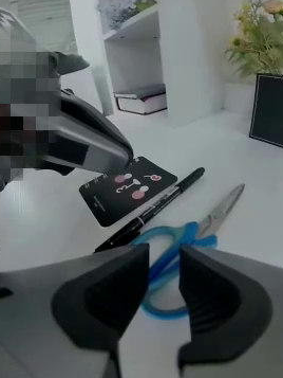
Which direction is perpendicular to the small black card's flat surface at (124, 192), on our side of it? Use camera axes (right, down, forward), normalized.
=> (-0.18, -0.71, -0.68)
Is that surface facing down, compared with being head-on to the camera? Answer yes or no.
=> No
